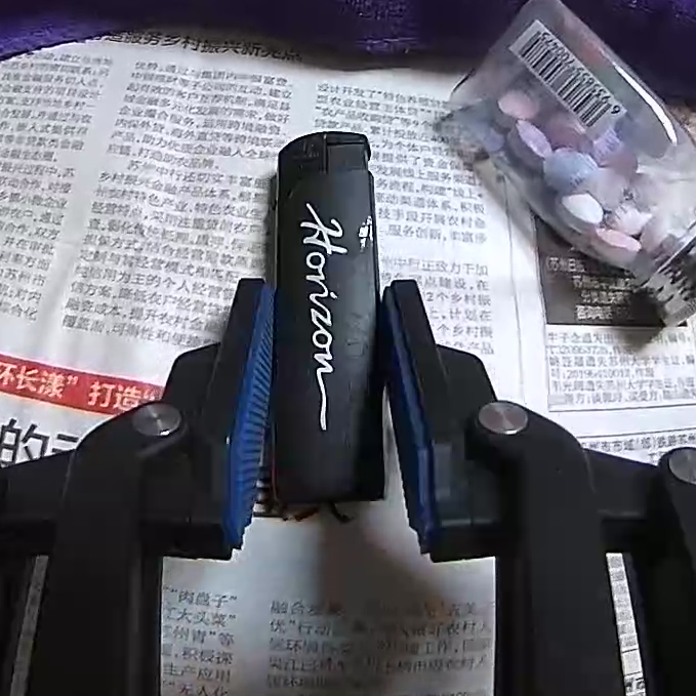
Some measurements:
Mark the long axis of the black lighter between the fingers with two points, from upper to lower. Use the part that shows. (324, 131) and (331, 506)
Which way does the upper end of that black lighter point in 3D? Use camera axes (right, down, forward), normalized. [-0.03, -0.98, 0.19]
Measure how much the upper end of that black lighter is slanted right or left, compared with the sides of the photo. Left by 1°.
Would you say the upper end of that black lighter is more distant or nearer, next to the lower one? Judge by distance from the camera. More distant.
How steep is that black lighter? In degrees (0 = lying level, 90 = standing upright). 5°.
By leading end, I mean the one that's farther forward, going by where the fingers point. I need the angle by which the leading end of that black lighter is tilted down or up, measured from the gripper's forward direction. Up by 45°.
